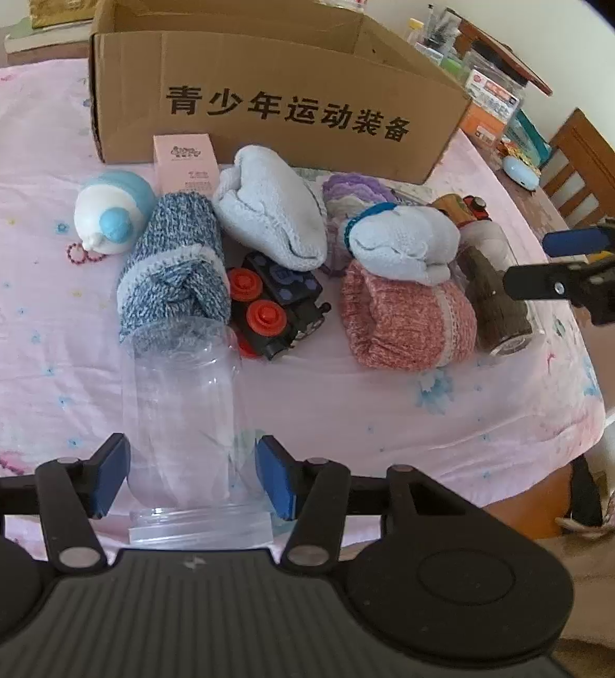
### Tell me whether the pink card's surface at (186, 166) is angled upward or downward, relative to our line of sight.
upward

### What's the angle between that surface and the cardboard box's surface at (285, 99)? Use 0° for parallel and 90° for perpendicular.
89 deg

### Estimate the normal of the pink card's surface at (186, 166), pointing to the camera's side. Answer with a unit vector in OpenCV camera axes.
[0.32, -0.47, -0.82]

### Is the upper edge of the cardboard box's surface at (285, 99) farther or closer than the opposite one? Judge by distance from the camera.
closer

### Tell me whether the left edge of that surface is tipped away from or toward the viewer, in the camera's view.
toward the viewer

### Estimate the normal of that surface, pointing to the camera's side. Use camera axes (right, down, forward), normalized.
[0.22, 0.89, -0.41]

